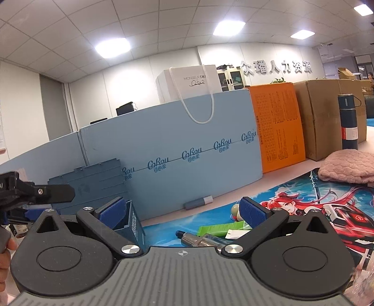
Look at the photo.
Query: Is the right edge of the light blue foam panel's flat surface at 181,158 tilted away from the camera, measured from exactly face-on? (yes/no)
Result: Yes.
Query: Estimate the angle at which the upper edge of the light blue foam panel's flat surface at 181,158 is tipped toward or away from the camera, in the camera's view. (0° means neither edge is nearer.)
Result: 9° toward the camera.
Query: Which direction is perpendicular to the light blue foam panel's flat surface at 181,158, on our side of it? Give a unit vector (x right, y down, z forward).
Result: (0.24, 0.13, -0.96)
